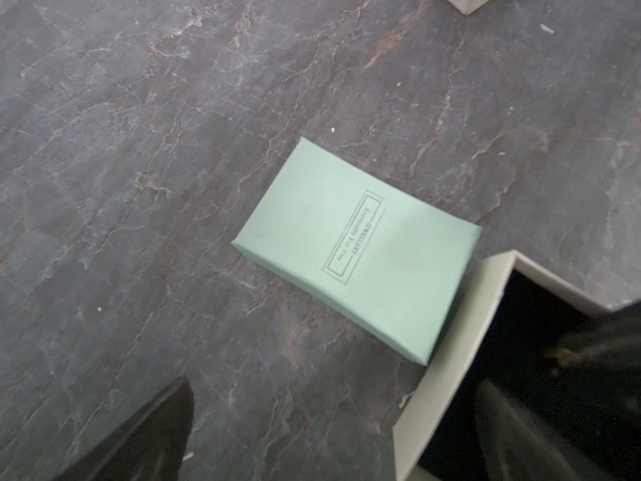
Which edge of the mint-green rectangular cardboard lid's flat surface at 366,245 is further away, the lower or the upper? Upper.
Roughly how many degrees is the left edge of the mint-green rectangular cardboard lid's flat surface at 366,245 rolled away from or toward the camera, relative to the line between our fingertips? 3 deg away.
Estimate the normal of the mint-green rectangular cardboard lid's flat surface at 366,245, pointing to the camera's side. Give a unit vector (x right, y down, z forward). (-0.10, -0.26, -0.96)
